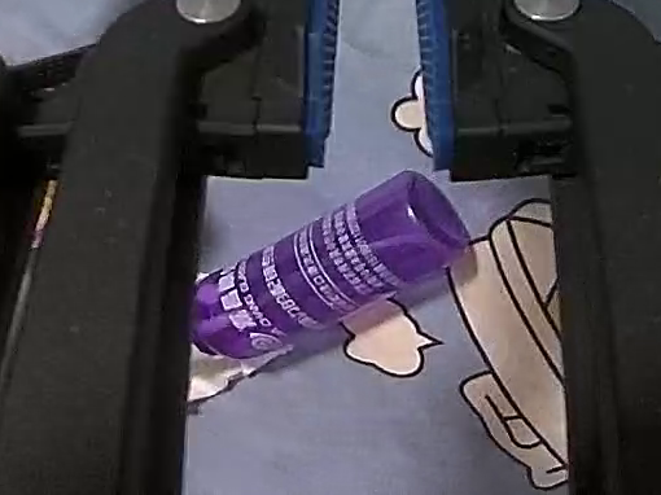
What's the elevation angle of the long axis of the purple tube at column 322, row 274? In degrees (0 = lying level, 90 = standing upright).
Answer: 5°
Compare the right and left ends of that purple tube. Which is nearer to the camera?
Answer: The right end
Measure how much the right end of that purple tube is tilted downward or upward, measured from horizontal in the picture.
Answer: Upward by 26°
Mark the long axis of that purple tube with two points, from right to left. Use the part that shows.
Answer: column 450, row 203 and column 188, row 333
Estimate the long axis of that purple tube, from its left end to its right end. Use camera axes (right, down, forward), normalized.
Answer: [0.78, -0.47, -0.41]
